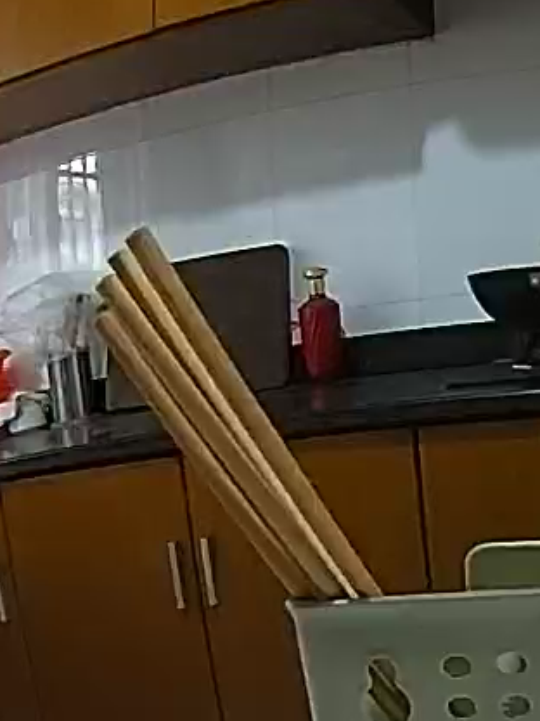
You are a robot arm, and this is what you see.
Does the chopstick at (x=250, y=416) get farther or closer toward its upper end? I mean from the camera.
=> Closer.
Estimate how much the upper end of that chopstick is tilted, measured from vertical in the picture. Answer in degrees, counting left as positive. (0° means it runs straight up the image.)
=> 33
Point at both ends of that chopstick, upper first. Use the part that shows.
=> (x=132, y=232) and (x=373, y=599)
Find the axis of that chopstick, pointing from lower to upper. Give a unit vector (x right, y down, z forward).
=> [-0.54, -0.83, -0.13]
